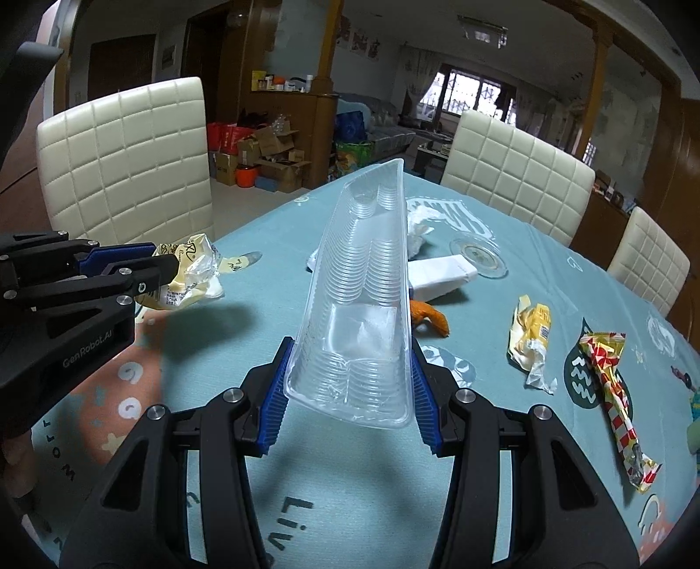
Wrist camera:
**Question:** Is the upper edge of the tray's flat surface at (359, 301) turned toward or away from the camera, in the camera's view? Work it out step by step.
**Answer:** Normal (right, down, forward): x=-0.02, y=-0.62, z=-0.79
Result: Away from the camera

